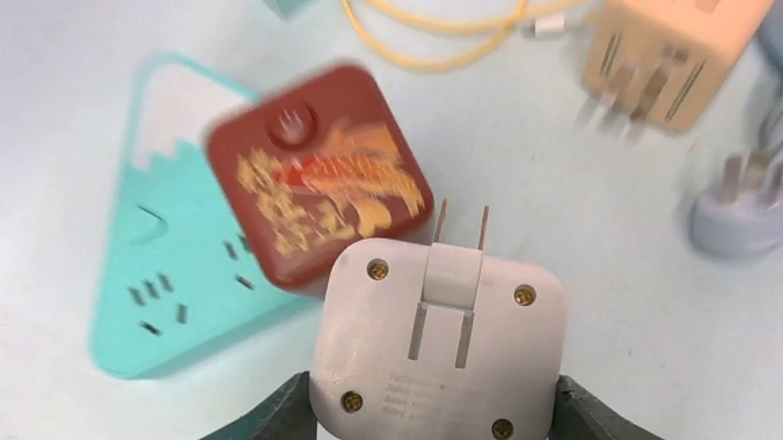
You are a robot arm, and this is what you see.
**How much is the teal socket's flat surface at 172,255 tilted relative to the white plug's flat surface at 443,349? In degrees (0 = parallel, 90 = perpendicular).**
6°

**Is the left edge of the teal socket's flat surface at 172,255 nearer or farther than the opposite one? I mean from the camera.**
Farther

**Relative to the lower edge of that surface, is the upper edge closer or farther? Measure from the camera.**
Farther

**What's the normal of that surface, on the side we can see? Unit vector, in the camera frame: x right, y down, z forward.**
(-0.08, -0.25, -0.97)

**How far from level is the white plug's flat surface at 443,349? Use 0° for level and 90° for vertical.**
5°

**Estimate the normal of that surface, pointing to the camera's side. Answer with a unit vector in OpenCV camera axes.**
(-0.10, -0.34, -0.94)

